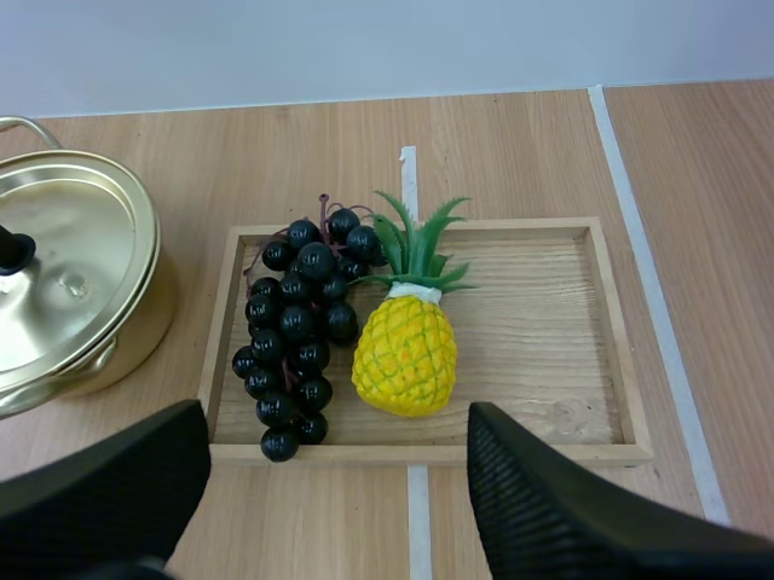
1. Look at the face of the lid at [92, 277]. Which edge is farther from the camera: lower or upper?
the upper edge
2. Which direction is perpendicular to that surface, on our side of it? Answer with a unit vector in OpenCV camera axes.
(0.00, -0.46, -0.89)
